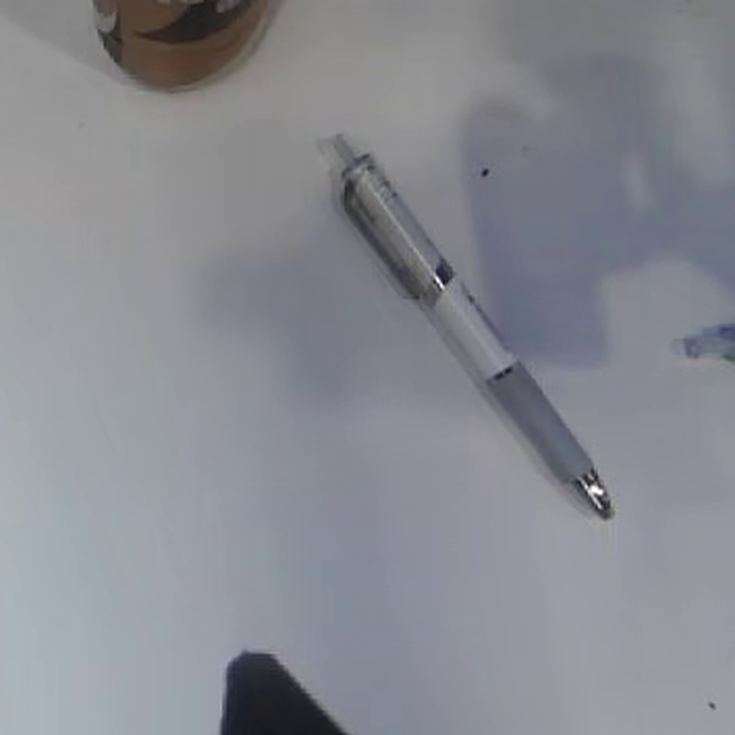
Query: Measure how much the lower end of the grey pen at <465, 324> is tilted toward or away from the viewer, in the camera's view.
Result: toward by 3°
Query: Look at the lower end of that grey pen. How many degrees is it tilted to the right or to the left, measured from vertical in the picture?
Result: right by 38°
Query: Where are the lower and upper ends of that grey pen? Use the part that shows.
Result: <613, 515> and <325, 142>
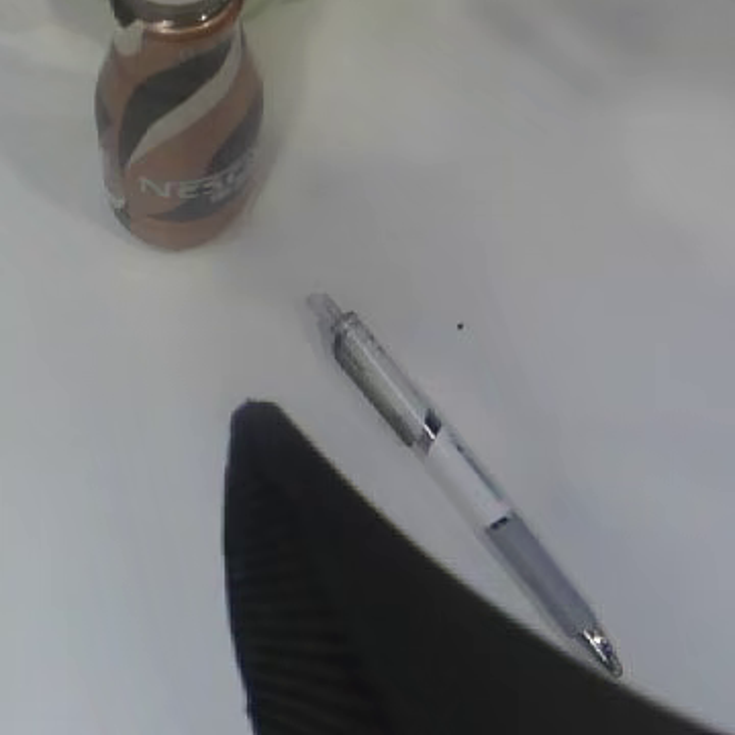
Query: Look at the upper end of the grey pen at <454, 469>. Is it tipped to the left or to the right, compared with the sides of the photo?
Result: left
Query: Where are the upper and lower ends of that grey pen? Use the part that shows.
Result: <312, 296> and <623, 674>
